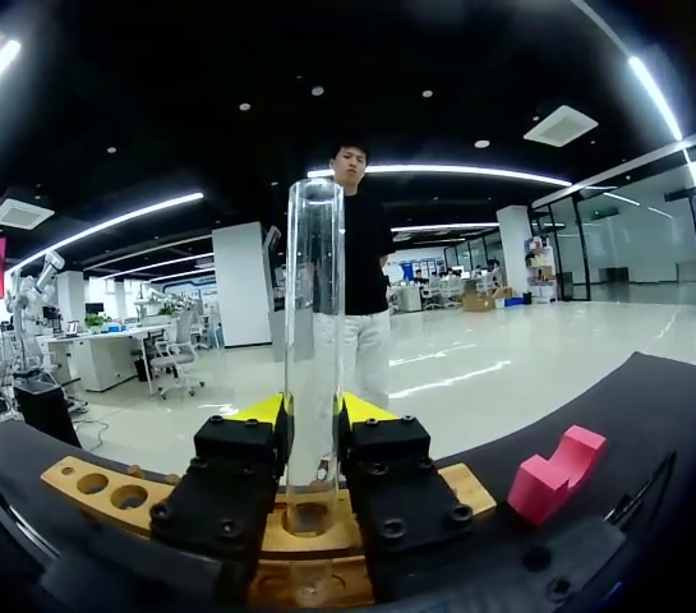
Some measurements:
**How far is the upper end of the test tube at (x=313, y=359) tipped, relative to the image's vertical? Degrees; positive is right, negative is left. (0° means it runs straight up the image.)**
0

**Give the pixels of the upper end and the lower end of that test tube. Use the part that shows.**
(x=315, y=179) and (x=314, y=535)

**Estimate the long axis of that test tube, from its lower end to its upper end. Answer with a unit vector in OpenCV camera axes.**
[0.00, -1.00, 0.02]

